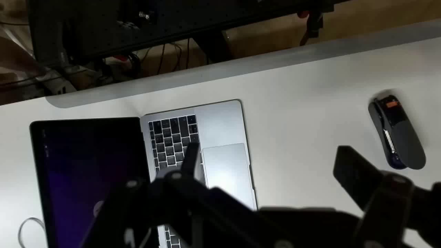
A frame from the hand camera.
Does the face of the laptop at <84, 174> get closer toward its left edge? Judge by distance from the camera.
yes

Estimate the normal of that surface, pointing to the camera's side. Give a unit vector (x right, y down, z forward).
(0.92, -0.14, -0.38)

